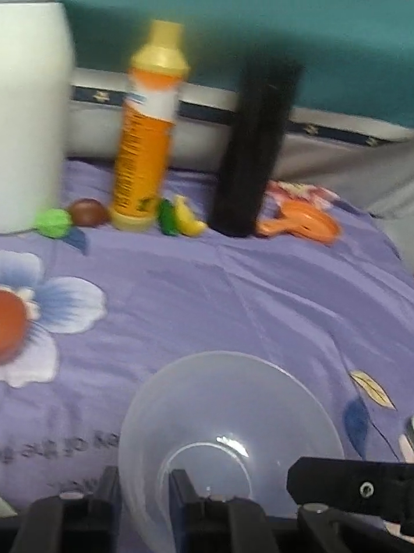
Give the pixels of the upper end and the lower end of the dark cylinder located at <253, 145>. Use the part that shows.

<278, 56> and <227, 235>

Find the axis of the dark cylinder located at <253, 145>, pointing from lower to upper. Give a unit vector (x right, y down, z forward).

(0.24, -0.80, -0.55)

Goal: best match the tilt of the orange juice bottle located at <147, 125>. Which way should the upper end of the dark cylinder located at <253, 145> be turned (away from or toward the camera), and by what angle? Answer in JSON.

{"turn": "away", "degrees": 1}

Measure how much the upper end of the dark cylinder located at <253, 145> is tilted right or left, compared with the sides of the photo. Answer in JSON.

{"direction": "right", "degrees": 16}

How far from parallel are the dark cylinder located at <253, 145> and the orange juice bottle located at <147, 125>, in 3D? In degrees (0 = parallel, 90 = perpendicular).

2°.

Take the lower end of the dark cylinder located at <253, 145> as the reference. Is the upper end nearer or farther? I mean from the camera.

Nearer.

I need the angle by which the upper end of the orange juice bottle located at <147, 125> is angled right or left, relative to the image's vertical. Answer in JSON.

{"direction": "right", "degrees": 11}

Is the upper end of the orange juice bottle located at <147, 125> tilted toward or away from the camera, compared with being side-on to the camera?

Toward.

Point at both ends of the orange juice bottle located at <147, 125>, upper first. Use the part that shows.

<169, 22> and <127, 230>

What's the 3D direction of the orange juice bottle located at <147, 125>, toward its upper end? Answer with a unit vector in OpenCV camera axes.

(0.27, -0.80, -0.53)

